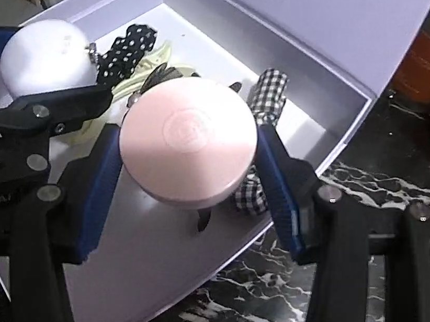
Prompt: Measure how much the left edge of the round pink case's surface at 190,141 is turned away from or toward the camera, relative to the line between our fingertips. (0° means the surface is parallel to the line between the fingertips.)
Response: 6 deg away from the camera

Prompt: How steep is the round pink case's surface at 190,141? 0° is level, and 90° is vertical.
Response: 4 deg

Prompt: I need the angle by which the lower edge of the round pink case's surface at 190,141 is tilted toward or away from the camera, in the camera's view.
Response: 22 deg toward the camera

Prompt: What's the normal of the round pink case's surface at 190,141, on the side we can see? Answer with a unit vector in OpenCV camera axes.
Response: [-0.02, -0.32, -0.95]

